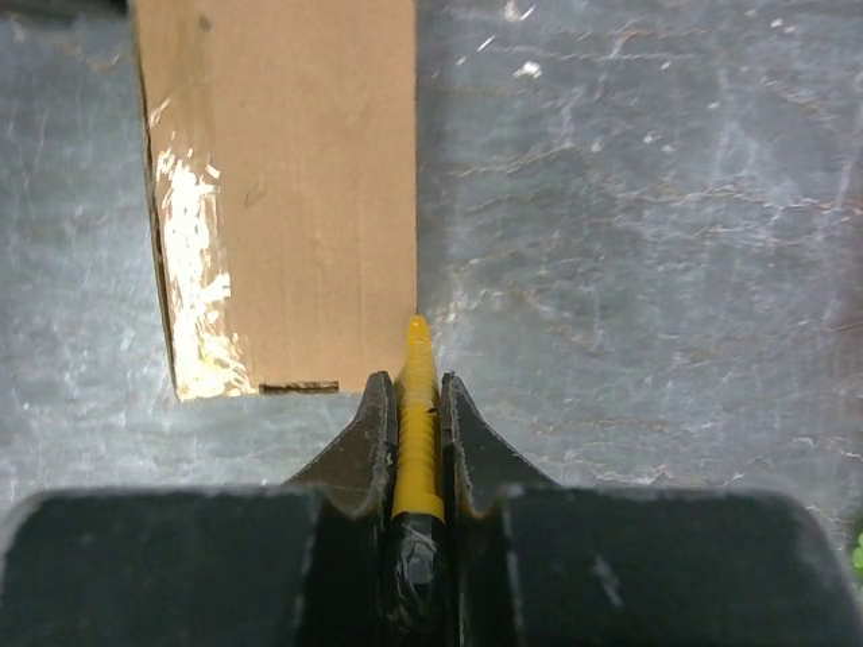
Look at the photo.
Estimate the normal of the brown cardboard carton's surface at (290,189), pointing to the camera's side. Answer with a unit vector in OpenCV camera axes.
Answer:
[0.12, 0.23, -0.96]
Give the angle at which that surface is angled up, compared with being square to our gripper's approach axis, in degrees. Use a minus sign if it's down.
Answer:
37
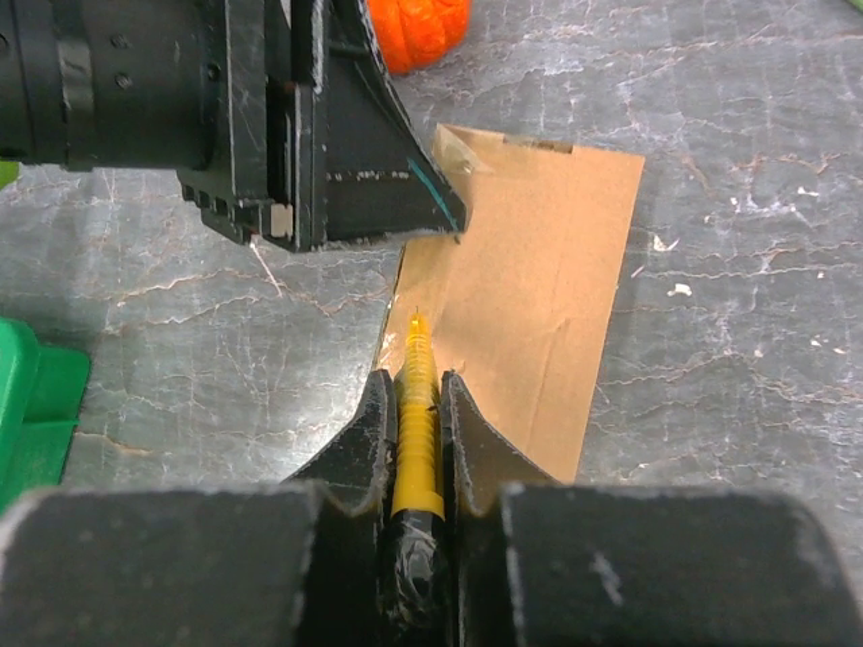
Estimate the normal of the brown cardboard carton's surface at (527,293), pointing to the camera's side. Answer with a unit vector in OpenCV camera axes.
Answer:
[-0.23, 0.12, -0.97]
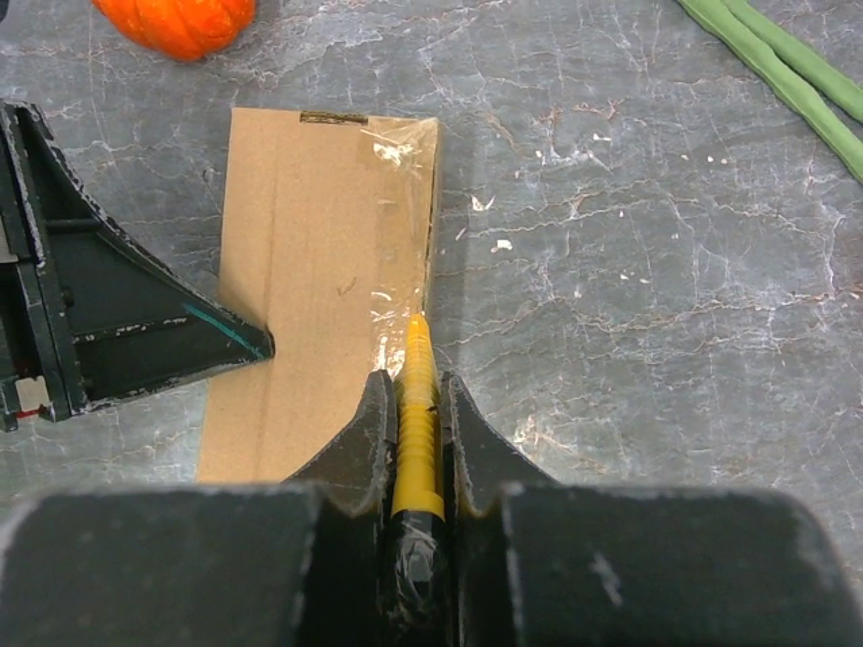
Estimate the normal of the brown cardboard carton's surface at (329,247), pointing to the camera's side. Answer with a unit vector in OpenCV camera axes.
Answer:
[-0.01, 0.00, -1.00]
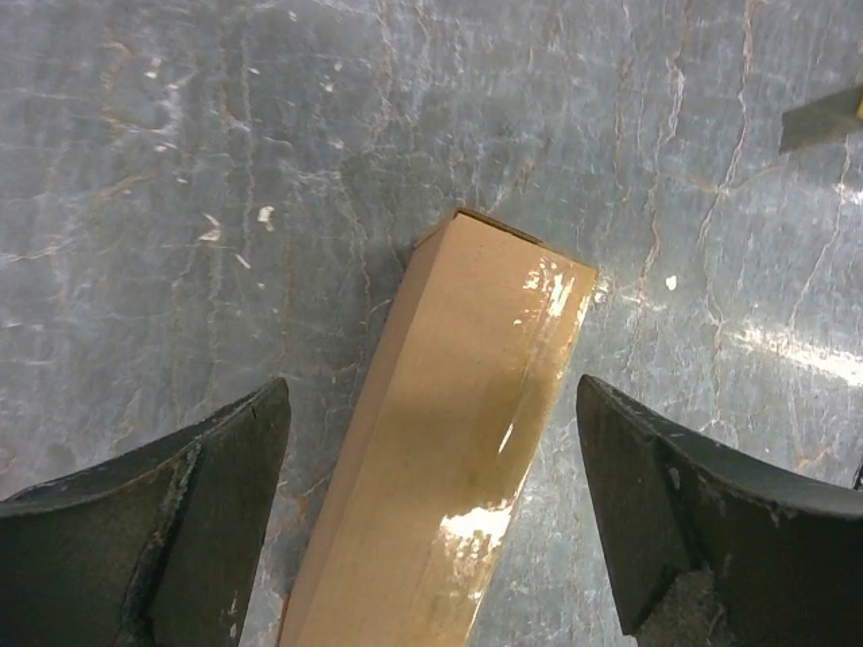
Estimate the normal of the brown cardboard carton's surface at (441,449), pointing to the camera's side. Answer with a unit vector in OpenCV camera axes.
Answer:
[0.15, 0.04, -0.99]
